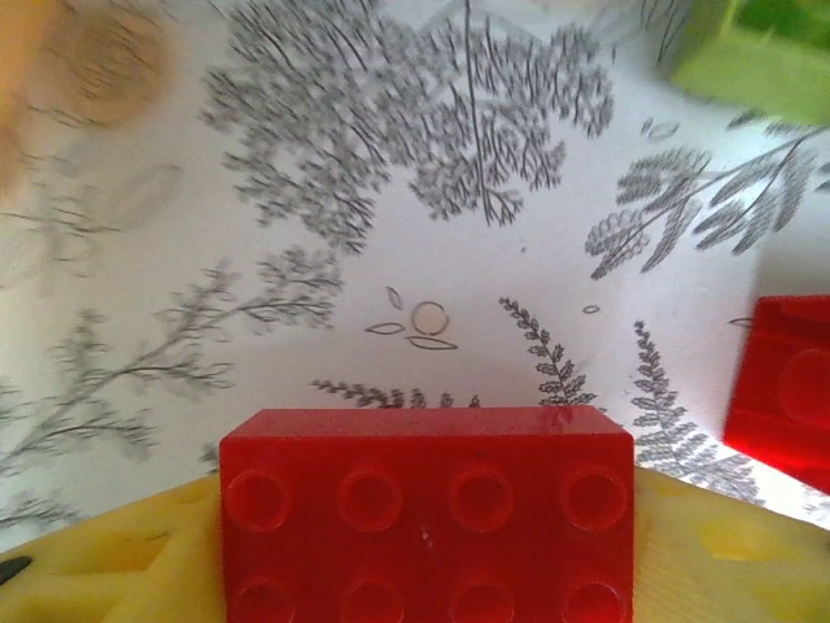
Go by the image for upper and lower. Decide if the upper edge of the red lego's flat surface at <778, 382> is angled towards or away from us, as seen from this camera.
away from us
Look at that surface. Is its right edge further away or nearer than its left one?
nearer
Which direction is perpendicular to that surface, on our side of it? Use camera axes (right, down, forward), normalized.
x=-0.97, y=-0.22, z=0.06
